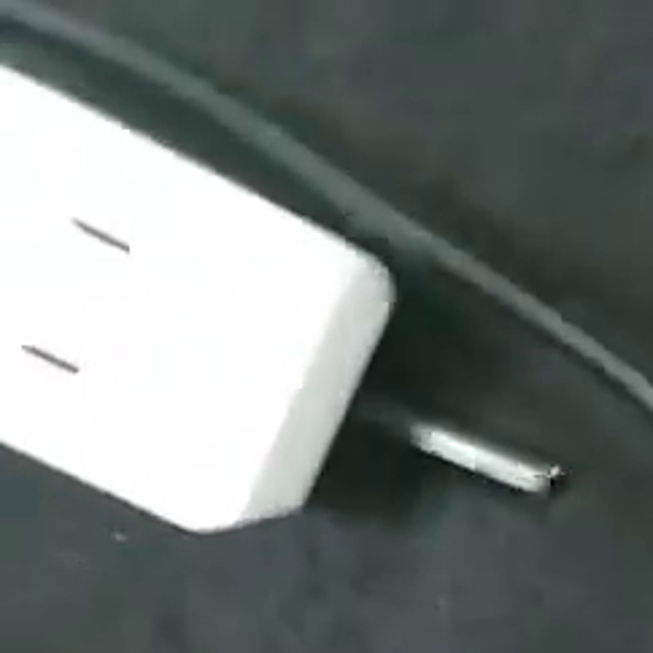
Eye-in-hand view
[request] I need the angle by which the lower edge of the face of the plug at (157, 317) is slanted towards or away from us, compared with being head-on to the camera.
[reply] towards by 6°
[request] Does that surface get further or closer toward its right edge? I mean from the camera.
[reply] closer
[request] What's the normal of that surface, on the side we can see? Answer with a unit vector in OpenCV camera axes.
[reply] (-0.23, -0.10, -0.97)
